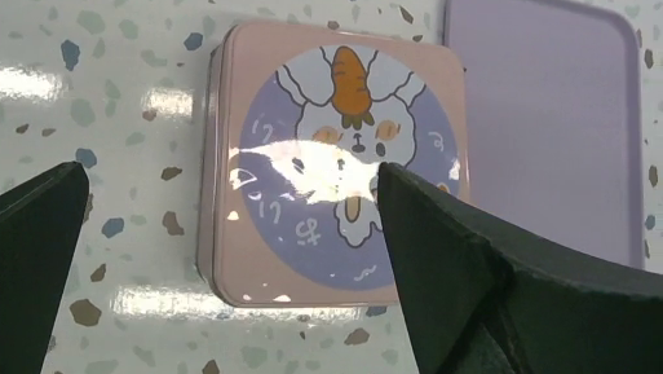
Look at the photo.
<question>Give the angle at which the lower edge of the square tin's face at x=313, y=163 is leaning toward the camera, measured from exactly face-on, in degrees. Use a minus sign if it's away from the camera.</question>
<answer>4</answer>
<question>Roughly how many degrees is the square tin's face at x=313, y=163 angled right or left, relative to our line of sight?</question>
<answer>Right by 23 deg</answer>
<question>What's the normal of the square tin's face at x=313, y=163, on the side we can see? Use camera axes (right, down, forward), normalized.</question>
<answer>[0.42, -0.02, -0.91]</answer>
